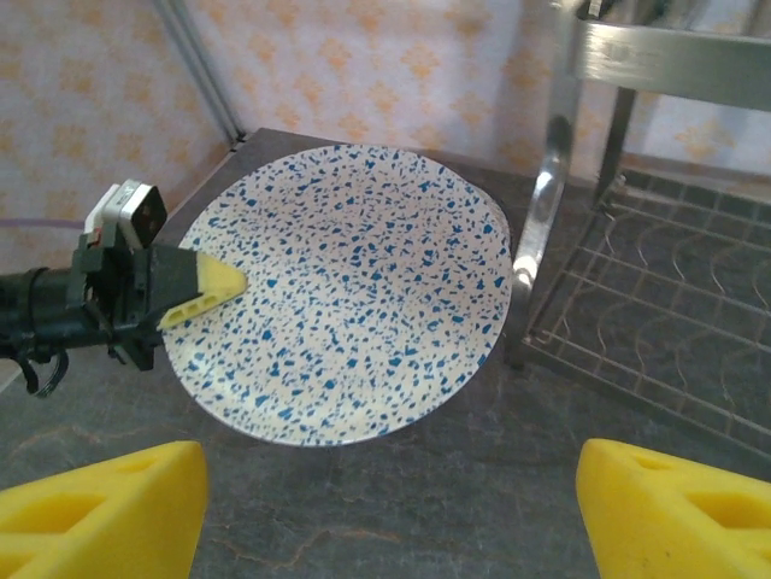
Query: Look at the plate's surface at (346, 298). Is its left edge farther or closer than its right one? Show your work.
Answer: Normal (right, down, forward): x=-0.10, y=-0.52, z=-0.85
Result: farther
